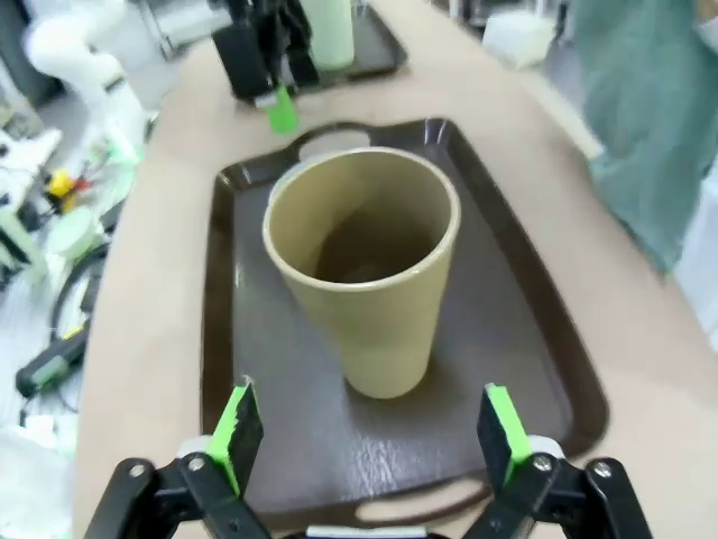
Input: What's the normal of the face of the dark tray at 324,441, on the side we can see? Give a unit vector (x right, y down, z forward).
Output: (-0.15, -0.59, -0.79)
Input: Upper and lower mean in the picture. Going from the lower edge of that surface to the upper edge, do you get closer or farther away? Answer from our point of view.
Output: farther away
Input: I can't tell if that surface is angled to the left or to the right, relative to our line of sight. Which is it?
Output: to the left
